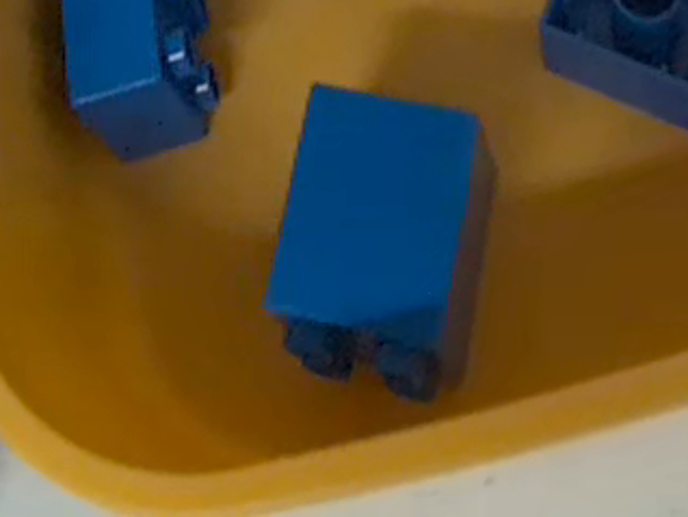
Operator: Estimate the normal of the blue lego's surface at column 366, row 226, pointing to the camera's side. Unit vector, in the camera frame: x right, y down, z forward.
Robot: x=-0.20, y=-0.26, z=-0.95
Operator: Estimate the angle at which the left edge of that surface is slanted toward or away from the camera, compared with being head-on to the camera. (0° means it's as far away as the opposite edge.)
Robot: 11° away
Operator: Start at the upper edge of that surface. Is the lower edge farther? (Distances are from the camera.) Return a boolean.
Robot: False
